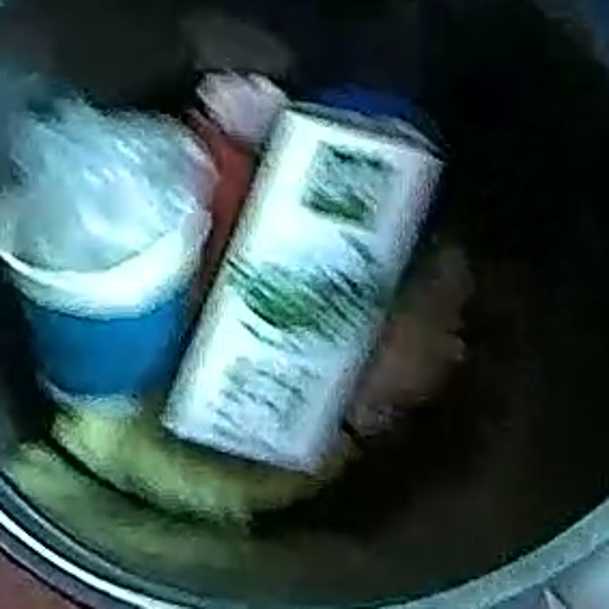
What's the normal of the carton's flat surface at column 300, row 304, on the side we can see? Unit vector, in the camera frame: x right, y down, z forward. [-0.01, 0.23, -0.97]
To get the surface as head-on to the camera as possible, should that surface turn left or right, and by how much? Turn it right by 1 deg.
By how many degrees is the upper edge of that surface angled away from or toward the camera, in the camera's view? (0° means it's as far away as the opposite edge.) Toward by 14 deg.
